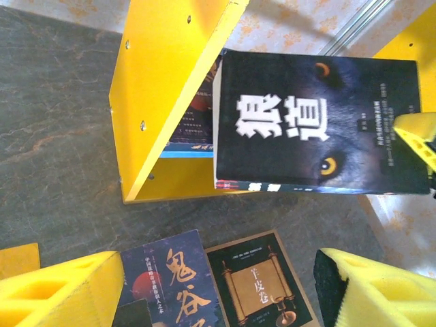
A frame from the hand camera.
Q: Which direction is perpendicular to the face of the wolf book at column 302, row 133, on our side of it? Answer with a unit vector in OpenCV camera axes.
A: (0.11, -0.24, -0.97)
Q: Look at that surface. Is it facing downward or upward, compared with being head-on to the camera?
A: Up
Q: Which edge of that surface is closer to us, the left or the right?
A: Left
